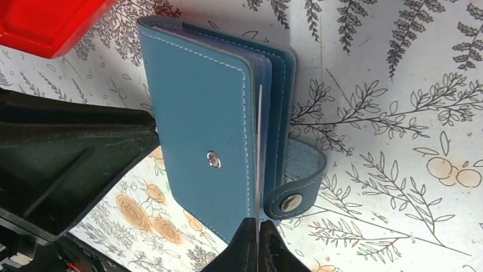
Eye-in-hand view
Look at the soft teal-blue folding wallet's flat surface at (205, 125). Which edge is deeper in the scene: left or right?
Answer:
left
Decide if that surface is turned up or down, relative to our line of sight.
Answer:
down
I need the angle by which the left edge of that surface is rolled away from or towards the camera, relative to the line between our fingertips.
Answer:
42° away
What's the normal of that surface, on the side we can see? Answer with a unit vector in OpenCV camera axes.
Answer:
[-0.71, 0.38, -0.59]
